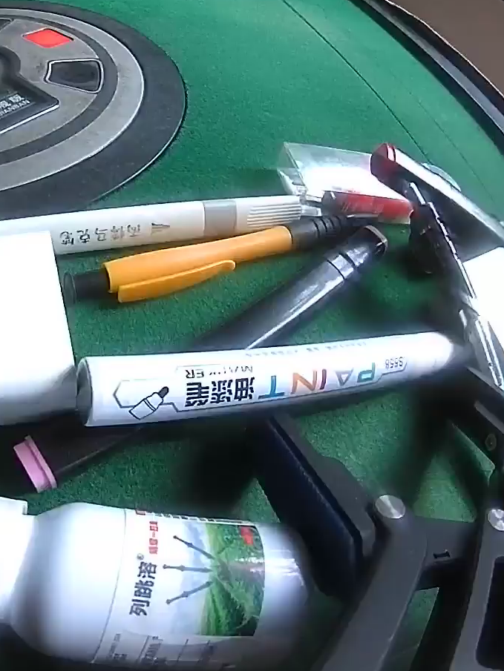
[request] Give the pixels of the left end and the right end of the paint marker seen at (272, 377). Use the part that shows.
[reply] (76, 392) and (463, 346)
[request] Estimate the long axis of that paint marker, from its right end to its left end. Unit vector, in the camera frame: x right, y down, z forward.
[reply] x=-0.83, y=0.04, z=-0.55
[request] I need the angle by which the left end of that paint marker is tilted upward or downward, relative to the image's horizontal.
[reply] down by 7 degrees
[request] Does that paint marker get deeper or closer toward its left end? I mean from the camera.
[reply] closer
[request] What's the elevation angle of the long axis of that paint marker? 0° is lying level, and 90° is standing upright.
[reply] 8 degrees
